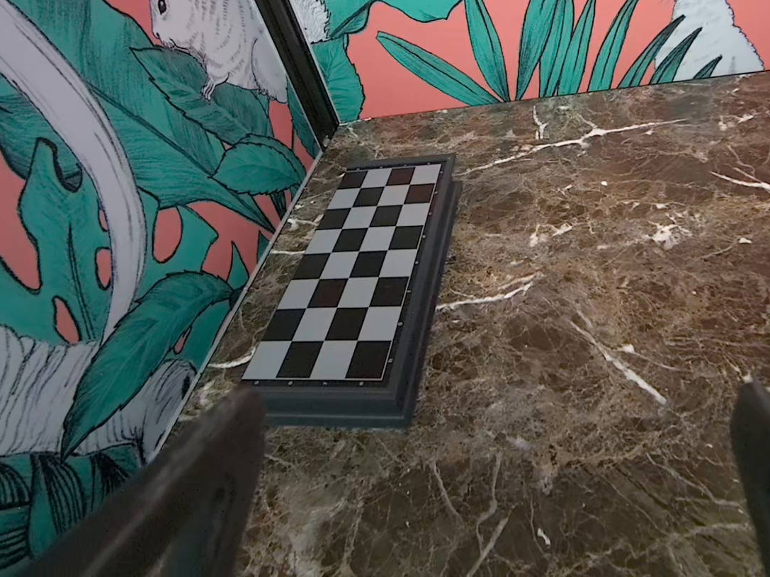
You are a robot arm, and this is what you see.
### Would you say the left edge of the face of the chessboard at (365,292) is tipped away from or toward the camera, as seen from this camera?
Away

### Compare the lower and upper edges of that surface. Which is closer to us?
Lower

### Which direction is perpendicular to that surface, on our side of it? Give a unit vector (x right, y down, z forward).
x=-0.32, y=-0.61, z=-0.72

